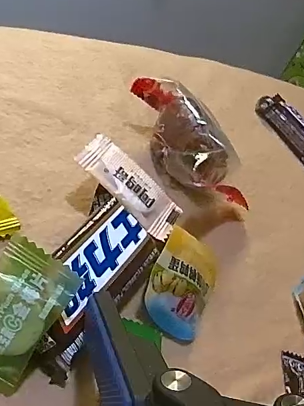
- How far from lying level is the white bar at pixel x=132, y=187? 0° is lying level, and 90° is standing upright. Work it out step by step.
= Ends: upper x=89, y=143; lower x=174, y=232
Axis, lower to upper (right, down, forward): (-0.69, -0.72, 0.11)
Up: (0.45, -0.60, -0.66)
Result: 3°.
